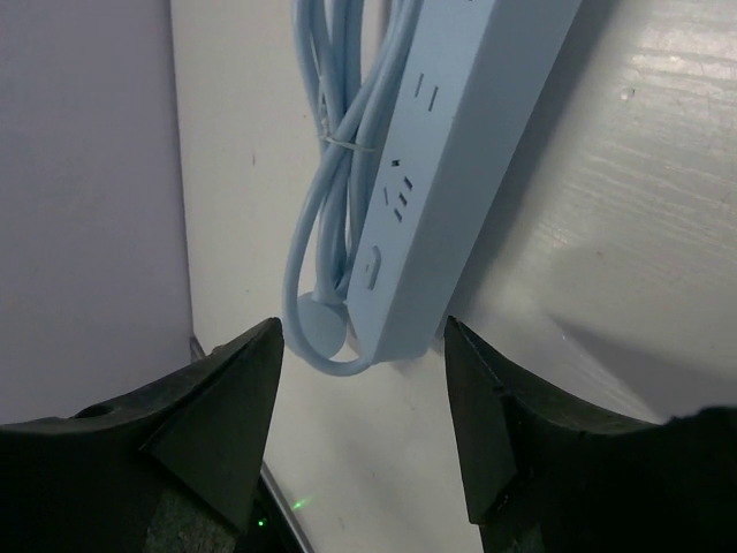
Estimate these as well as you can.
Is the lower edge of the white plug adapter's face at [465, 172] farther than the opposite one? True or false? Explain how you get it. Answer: Normal (right, down, forward): [0.26, 0.64, -0.73]
Result: True
